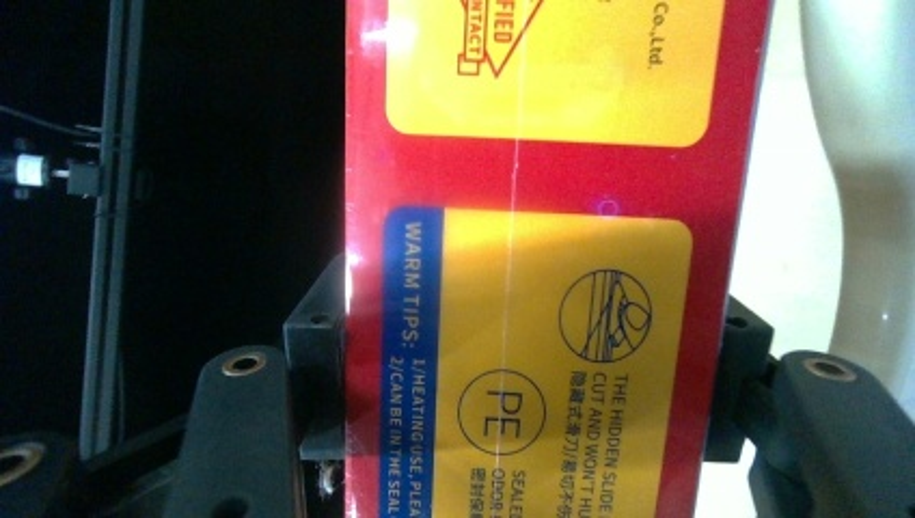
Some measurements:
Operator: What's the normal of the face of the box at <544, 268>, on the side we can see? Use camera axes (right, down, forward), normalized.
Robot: [-0.03, 0.22, -0.98]
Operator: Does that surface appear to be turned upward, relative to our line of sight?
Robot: Nope
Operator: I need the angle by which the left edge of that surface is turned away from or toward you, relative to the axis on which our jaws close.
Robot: Away from me by 2 degrees
